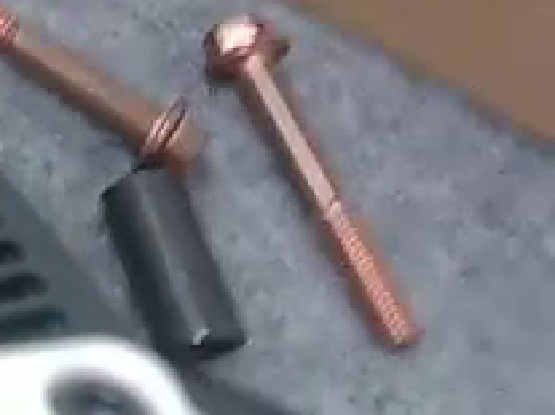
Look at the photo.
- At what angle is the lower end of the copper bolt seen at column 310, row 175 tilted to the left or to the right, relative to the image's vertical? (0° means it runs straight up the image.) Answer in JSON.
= {"direction": "right", "degrees": 30}
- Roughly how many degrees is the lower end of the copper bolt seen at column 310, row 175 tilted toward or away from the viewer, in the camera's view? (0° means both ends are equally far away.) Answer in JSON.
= {"direction": "toward", "degrees": 10}
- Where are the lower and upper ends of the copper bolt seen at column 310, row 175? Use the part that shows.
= column 406, row 346 and column 222, row 22
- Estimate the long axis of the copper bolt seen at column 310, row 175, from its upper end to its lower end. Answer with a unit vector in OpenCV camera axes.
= [0.42, 0.89, -0.17]
